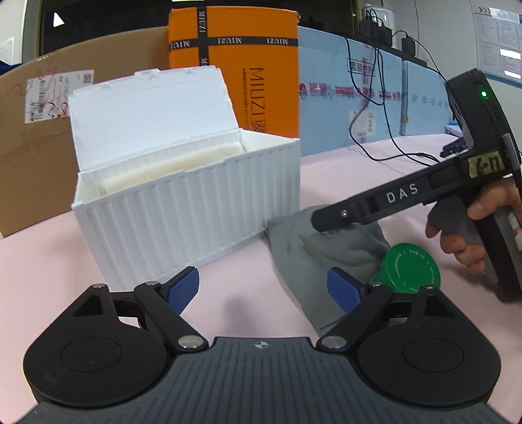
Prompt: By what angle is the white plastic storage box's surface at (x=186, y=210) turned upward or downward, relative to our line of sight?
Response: 22 deg down

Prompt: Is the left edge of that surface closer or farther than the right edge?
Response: closer

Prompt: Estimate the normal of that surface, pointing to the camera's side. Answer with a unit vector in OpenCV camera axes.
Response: x=0.62, y=0.36, z=-0.70

